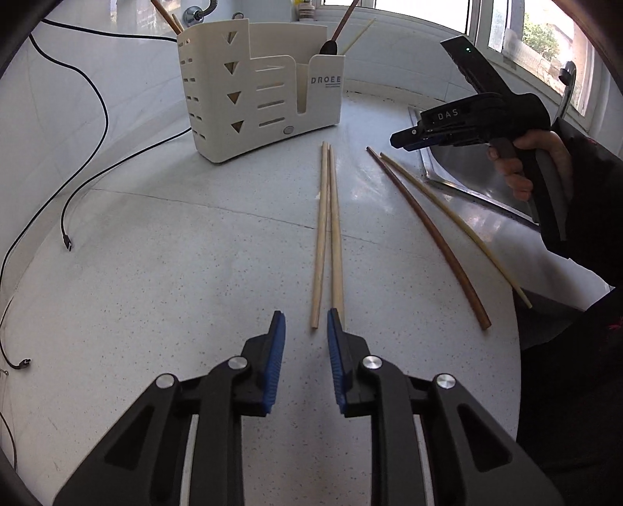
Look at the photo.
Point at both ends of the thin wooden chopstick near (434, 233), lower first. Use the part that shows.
(487, 328) and (367, 147)

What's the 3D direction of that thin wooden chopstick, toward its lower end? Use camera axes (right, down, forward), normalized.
(0.22, 0.76, -0.61)

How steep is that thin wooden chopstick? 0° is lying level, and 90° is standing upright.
0°

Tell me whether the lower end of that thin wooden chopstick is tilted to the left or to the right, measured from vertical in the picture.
To the right

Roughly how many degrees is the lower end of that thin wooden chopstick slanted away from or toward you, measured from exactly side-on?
Toward me by 36°

